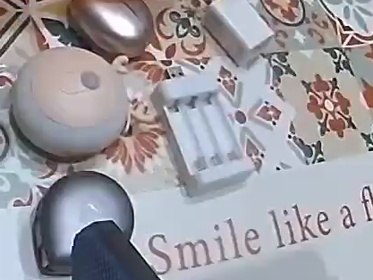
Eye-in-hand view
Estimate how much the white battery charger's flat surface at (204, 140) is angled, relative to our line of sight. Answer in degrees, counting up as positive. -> 33
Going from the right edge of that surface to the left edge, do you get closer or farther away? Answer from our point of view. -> Closer.
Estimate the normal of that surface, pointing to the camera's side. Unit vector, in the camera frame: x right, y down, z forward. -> (0.39, -0.49, -0.78)
